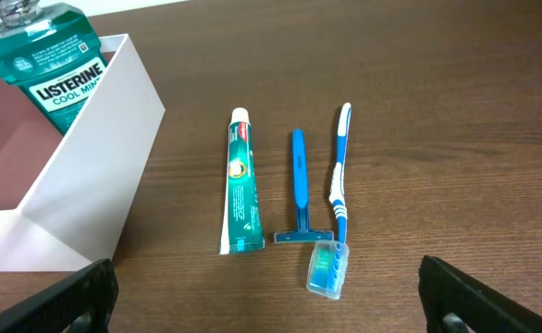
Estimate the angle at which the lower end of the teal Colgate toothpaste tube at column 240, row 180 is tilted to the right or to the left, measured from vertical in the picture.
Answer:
2° to the right.
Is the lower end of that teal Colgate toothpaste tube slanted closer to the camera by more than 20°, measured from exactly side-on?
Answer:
Yes.
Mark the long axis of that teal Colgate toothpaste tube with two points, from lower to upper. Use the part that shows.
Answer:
column 242, row 253 and column 238, row 108
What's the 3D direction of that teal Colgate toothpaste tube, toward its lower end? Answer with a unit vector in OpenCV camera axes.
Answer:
x=0.08, y=0.83, z=-0.55
